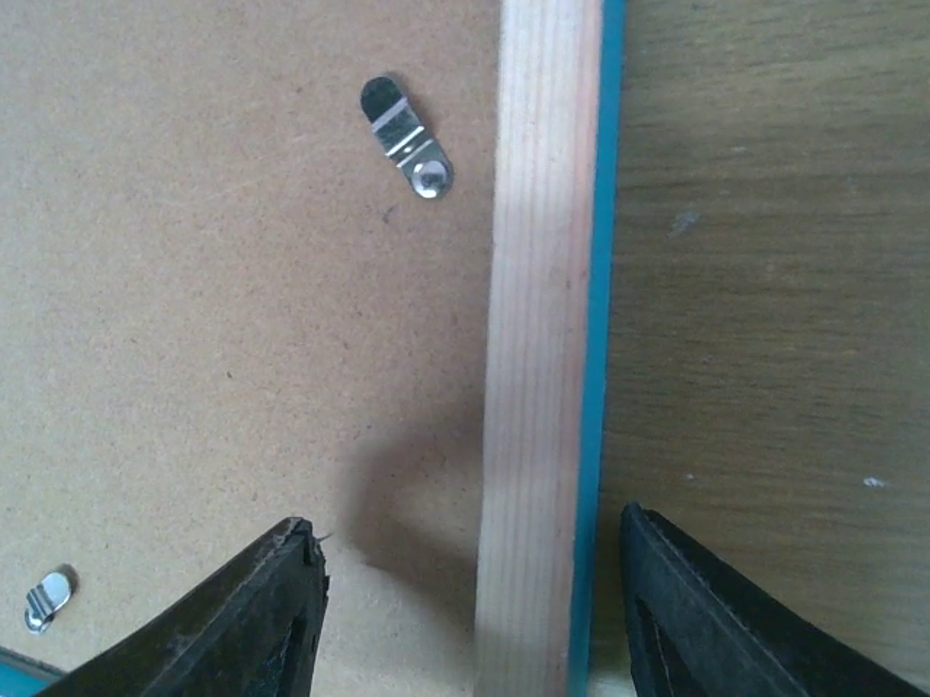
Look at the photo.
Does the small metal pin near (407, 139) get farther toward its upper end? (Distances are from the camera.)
yep

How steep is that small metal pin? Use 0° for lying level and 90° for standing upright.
3°

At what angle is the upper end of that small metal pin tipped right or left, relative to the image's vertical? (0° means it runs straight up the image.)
34° left

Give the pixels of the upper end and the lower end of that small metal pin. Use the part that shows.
(368, 81) and (443, 194)

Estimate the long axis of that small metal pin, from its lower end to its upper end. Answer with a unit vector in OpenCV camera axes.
x=-0.54, y=-0.83, z=0.12

